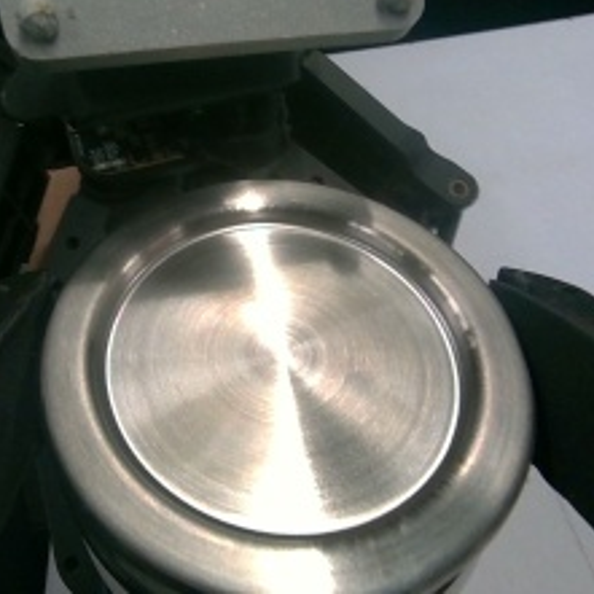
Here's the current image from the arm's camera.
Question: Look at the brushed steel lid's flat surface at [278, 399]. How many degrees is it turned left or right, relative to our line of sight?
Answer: right by 6 degrees

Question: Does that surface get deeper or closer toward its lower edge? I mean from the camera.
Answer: closer

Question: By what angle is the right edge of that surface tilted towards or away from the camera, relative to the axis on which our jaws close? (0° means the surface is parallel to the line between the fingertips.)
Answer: 0 degrees

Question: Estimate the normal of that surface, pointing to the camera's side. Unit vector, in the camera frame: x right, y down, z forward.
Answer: (0.12, -0.51, -0.85)

